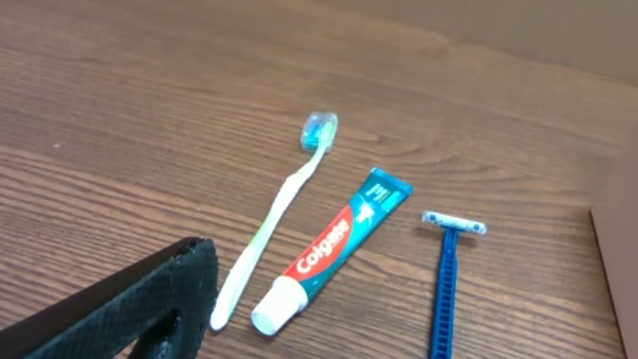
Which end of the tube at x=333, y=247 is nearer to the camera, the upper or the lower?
The lower end
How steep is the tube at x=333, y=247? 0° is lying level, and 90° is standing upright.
4 deg
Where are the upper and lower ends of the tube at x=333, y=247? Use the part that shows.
x=398, y=175 and x=258, y=329
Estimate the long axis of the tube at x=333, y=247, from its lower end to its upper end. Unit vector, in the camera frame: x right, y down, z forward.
(0.56, -0.47, 0.68)
